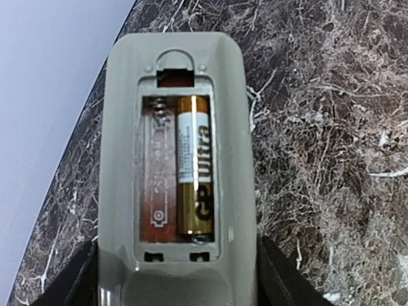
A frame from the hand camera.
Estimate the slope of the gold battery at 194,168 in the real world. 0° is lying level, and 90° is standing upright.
14°.
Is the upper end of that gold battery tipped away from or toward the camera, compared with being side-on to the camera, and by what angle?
8° away from the camera.
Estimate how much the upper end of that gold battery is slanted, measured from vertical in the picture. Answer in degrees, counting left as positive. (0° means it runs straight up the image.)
0
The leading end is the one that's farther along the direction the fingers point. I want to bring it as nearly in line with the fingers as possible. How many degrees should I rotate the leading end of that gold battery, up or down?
Turn it 44° down.
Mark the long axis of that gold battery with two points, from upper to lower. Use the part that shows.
193,95 and 194,241
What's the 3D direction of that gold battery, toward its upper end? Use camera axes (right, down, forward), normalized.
[-0.02, -0.98, 0.18]
